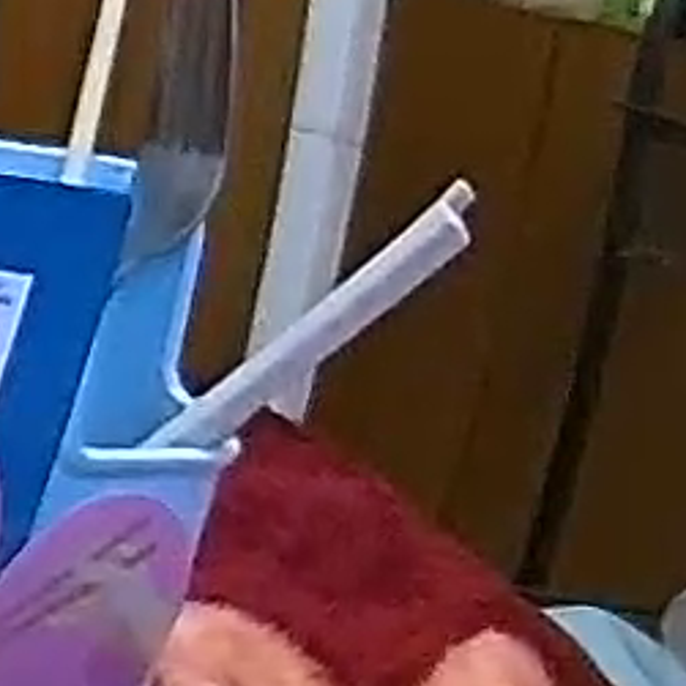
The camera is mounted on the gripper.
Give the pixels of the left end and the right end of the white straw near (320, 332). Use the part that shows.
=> (154, 459) and (480, 202)
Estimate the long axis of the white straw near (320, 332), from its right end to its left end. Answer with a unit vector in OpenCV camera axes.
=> x=-0.80, y=0.57, z=0.21
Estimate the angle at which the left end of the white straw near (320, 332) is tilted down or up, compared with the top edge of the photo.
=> Down by 38 degrees
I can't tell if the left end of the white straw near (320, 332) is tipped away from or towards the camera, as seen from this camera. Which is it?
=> Away from the camera
